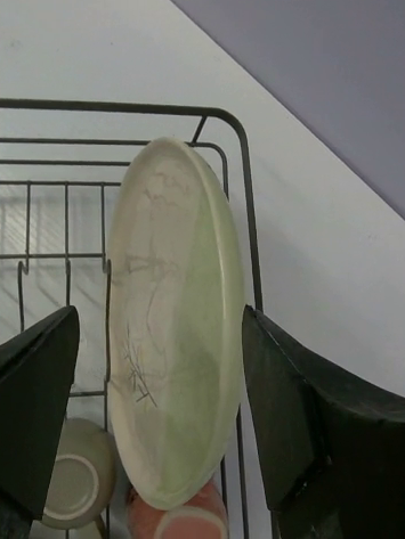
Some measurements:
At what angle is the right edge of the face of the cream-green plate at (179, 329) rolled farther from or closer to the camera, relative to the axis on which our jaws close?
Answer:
66 degrees closer to the camera.
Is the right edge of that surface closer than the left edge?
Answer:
Yes.
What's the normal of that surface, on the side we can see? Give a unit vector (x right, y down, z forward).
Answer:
[-0.89, -0.05, -0.45]
